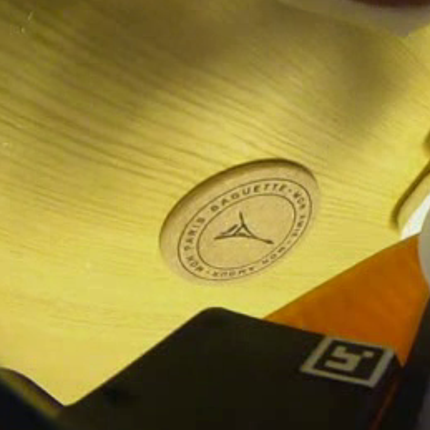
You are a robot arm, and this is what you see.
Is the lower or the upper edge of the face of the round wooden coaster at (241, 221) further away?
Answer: lower
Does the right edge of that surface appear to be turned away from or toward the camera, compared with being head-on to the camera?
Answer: away
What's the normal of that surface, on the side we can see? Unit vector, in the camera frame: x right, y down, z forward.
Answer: (0.51, 0.65, -0.55)
